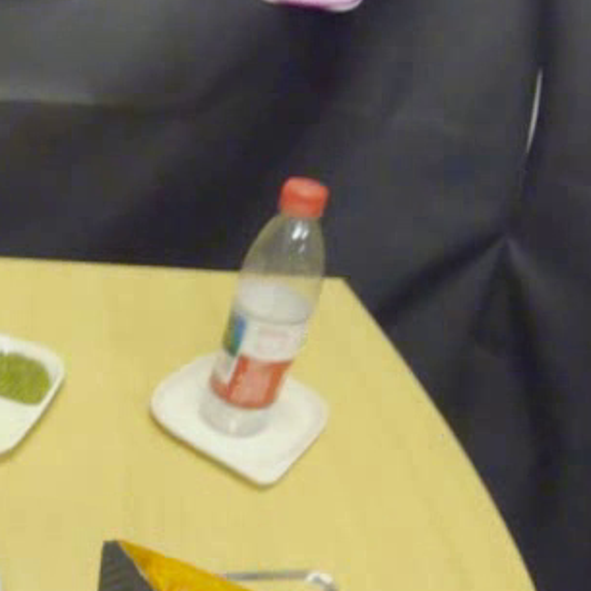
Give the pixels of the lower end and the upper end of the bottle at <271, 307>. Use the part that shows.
<222, 432> and <308, 179>
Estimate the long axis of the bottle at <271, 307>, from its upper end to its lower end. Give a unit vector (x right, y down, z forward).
(-0.28, 0.91, 0.31)
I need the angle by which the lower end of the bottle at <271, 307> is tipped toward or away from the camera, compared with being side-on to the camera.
21 deg away.
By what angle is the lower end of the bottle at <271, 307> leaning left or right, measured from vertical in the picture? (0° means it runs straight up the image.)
19 deg left.
